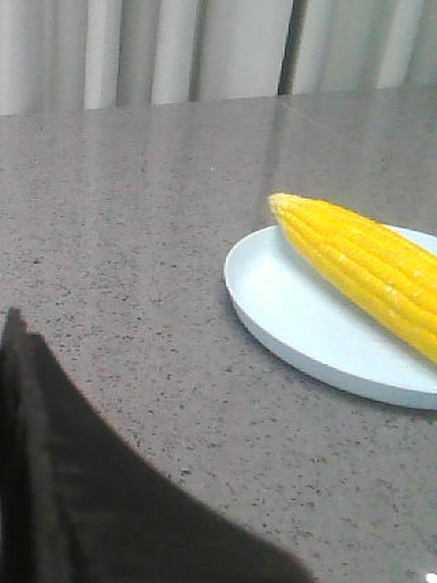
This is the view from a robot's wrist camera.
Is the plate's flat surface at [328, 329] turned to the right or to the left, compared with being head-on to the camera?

to the right

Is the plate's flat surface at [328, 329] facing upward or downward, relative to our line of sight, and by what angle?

upward by 56°

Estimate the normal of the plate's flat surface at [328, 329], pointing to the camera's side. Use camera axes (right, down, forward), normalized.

(0.15, -0.83, -0.53)

